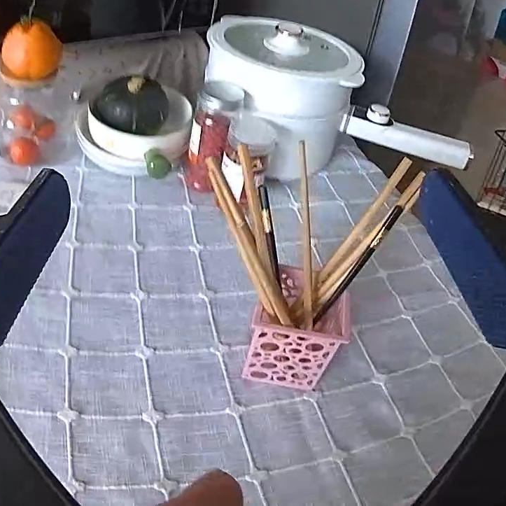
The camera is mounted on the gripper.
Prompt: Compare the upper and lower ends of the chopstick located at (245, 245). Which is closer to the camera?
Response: Upper

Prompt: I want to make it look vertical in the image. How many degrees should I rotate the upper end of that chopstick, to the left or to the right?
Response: Turn it 25° right

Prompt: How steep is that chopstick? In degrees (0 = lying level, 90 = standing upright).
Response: 47°

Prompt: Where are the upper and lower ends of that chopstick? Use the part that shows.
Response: (207, 158) and (286, 330)

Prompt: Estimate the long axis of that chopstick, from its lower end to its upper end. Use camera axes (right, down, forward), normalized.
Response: (-0.38, -0.87, -0.30)

